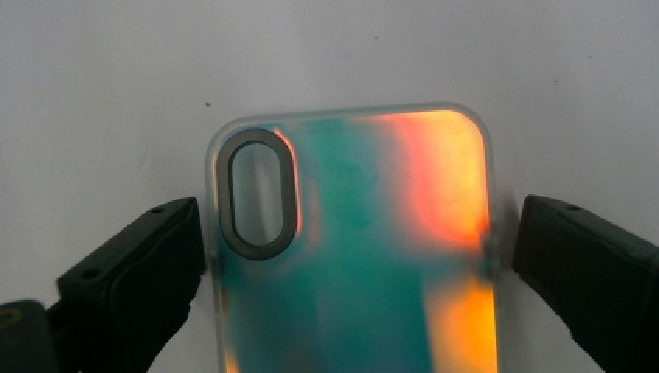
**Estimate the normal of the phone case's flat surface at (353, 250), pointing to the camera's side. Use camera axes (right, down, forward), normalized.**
(0.01, 0.01, -1.00)

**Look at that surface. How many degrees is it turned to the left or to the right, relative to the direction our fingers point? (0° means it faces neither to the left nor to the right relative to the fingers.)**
0°

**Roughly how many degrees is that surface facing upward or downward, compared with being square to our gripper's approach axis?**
16° up

